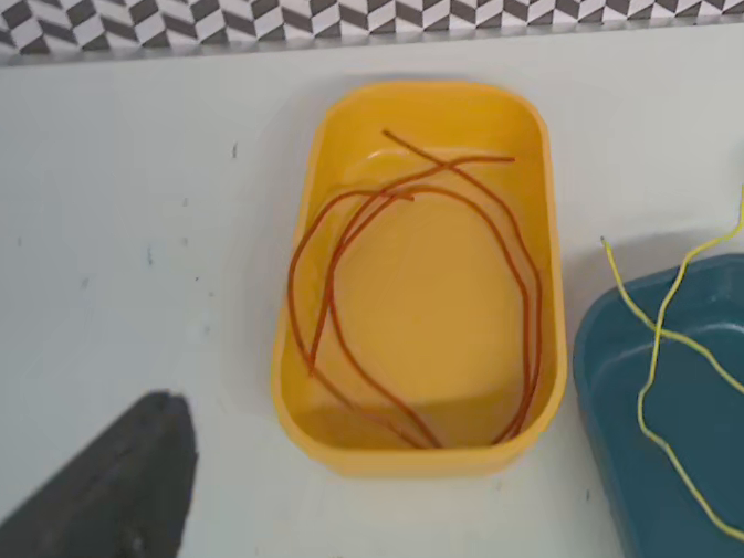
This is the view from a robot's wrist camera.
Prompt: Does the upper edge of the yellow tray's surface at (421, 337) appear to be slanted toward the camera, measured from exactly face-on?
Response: Nope.

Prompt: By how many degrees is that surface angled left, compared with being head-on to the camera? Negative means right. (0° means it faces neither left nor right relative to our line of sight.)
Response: 1

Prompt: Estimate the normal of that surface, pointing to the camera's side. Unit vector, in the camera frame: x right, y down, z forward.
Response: [-0.06, -0.50, -0.87]

